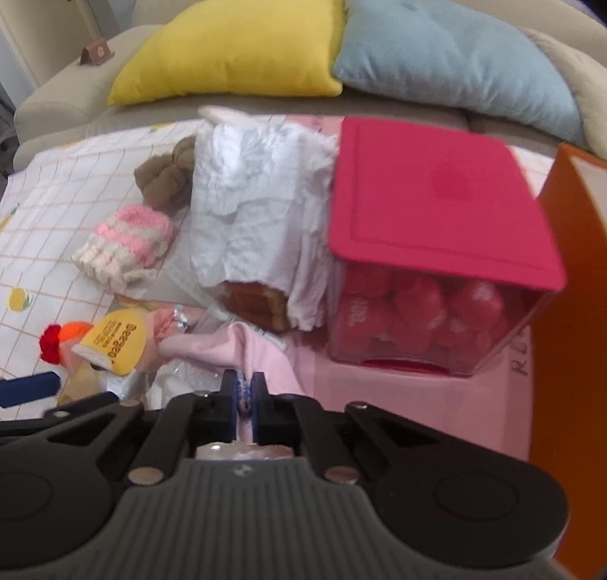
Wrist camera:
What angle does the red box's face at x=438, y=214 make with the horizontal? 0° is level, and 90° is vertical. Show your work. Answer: Normal (right, down, forward): (-0.04, -0.51, -0.86)
Up: (-0.05, -0.54, -0.84)
Result: 2 degrees
